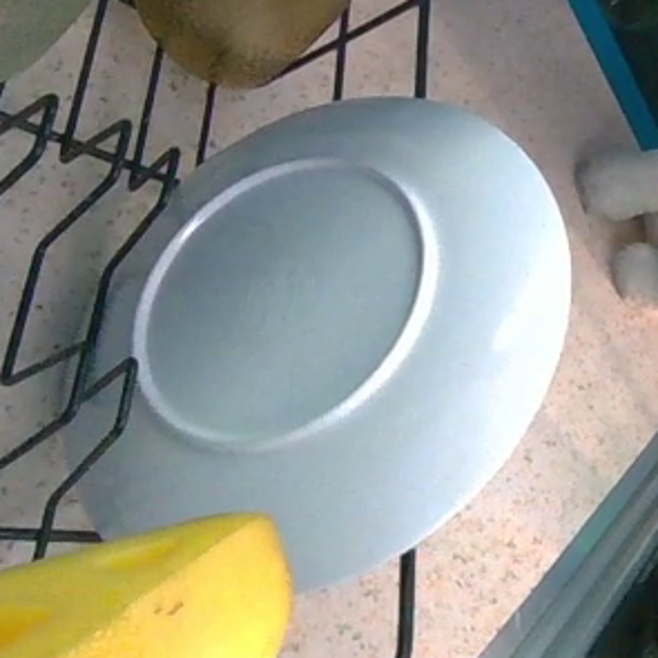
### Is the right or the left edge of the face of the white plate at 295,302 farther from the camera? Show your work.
Normal (right, down, forward): [-0.50, -0.40, -0.77]
Result: The left edge

